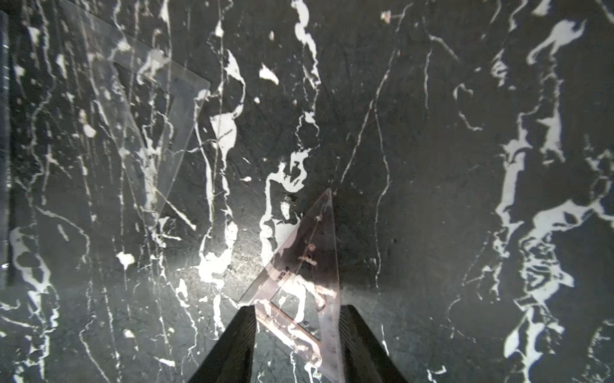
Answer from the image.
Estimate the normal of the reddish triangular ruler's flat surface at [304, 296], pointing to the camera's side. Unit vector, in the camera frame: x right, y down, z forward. x=-0.05, y=0.17, z=-0.98
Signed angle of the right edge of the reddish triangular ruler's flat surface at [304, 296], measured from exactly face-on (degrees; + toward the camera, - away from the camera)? 5
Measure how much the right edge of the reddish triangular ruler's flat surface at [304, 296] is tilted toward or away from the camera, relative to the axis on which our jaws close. Toward by 5°
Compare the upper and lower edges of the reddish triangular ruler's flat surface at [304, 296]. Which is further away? Lower
